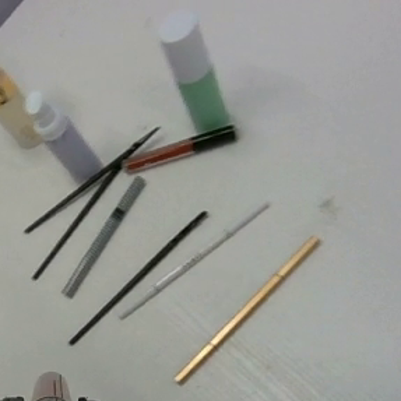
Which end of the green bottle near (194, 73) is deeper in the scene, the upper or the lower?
lower

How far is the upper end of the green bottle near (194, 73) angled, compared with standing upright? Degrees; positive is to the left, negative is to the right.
0

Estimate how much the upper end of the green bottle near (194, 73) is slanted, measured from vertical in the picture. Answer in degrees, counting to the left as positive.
19

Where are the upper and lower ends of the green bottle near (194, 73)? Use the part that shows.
(173, 12) and (214, 130)

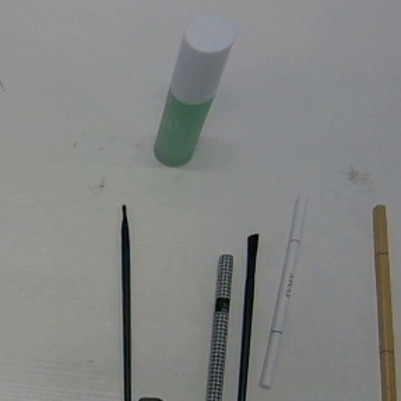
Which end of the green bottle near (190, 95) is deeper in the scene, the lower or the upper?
lower

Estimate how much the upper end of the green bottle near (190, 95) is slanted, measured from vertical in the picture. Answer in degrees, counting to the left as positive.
-17

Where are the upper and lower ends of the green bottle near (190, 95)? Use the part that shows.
(213, 16) and (168, 165)

